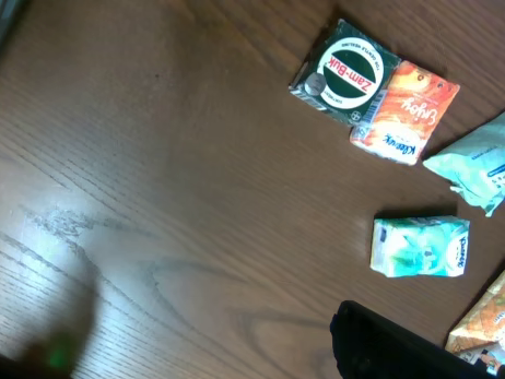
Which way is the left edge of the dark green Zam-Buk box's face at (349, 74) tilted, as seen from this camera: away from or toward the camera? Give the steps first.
Normal (right, down, forward): (0.28, 0.22, -0.94)
Result: toward
